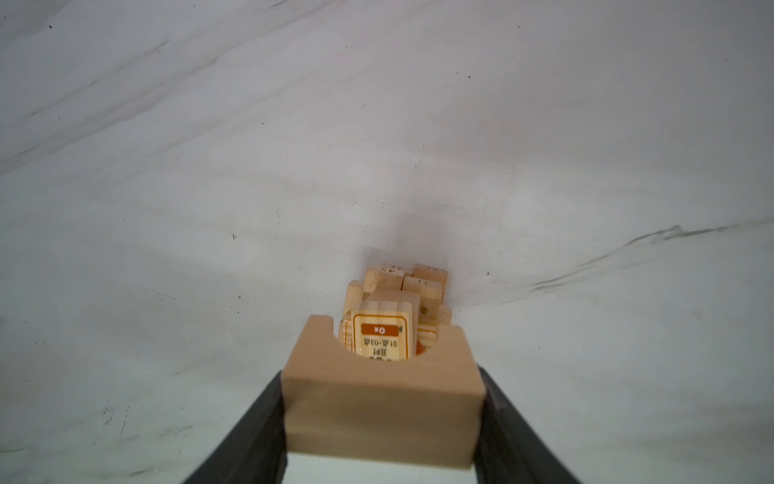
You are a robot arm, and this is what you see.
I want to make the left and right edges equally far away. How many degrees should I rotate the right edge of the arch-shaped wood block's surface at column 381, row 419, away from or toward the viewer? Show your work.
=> Normal (right, down, forward): x=0.00, y=0.31, z=-0.95
Result: turn it away from the viewer by 2°
